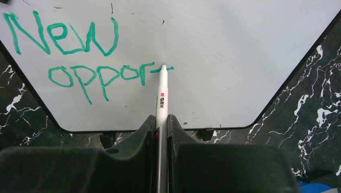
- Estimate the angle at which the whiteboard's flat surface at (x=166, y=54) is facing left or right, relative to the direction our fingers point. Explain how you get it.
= Normal (right, down, forward): [0.04, 0.74, -0.67]
Fingers: [-0.01, -0.76, 0.65]
Result: right by 2 degrees
